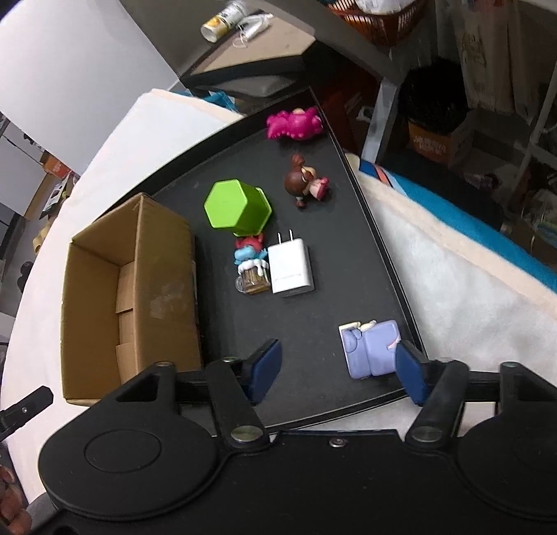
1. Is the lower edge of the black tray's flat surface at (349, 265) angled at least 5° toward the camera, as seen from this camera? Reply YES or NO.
YES
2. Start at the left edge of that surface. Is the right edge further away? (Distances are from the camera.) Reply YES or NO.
NO
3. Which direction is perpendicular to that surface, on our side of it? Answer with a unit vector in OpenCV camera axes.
x=-0.41, y=-0.29, z=-0.87
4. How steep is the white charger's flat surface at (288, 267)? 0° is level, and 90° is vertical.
2°
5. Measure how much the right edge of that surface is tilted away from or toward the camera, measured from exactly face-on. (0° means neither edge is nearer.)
24° toward
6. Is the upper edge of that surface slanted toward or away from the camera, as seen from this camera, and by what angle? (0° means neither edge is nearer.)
19° away
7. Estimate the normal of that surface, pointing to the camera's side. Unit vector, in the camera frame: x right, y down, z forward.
x=-0.41, y=-0.31, z=-0.86
